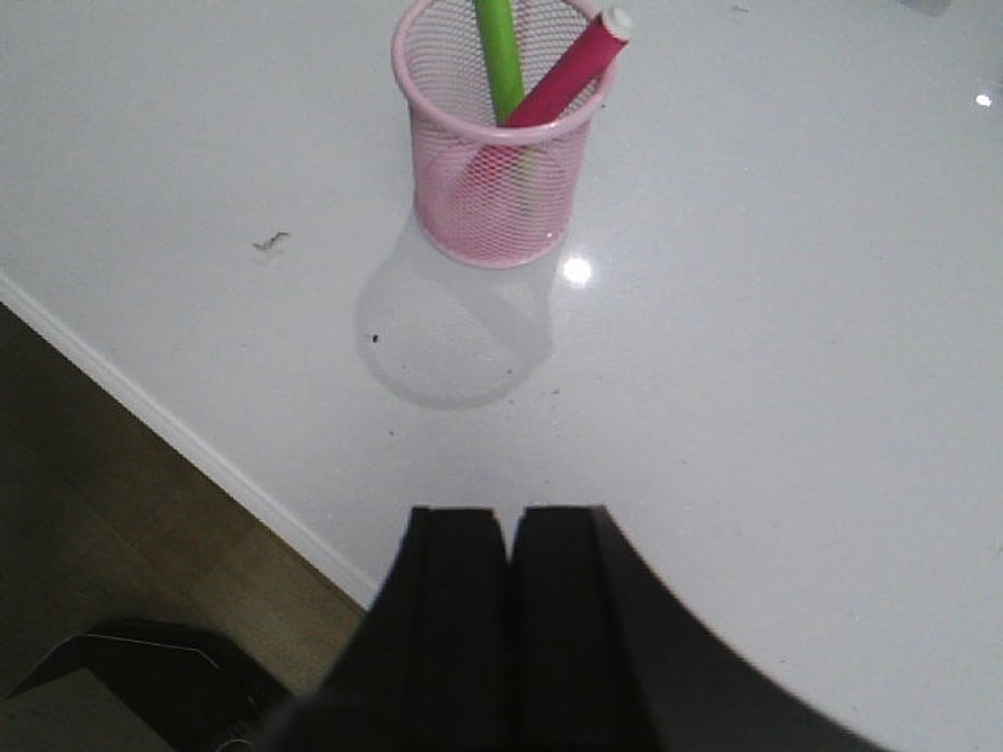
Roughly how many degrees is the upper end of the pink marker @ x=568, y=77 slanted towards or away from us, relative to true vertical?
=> Away from us by 10°
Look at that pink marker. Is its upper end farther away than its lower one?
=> No
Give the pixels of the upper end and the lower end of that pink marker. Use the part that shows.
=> x=628, y=15 and x=512, y=134
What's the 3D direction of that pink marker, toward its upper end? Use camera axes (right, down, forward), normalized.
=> [0.59, -0.39, -0.71]
